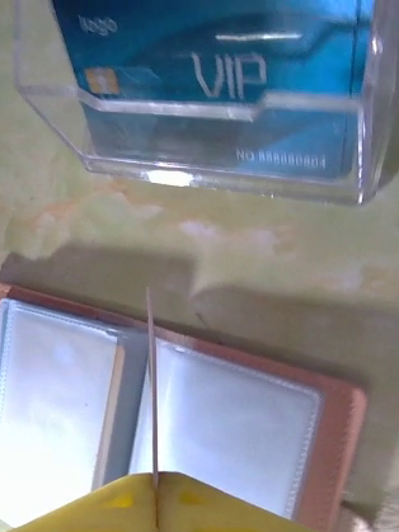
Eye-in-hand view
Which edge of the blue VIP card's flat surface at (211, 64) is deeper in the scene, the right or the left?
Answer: The left edge.
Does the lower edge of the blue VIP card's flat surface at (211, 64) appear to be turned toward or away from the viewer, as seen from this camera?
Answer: Away from the viewer.
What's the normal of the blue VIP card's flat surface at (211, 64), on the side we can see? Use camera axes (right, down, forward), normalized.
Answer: x=-0.38, y=0.65, z=-0.65
